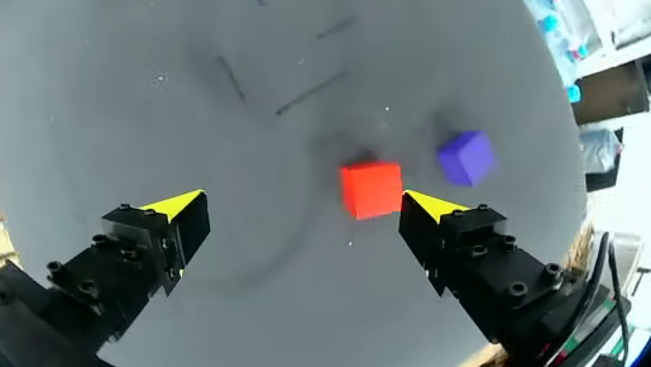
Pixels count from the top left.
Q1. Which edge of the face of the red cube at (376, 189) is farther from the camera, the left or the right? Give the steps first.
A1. Normal (right, down, forward): (0.15, 0.13, -0.98)
Result: right

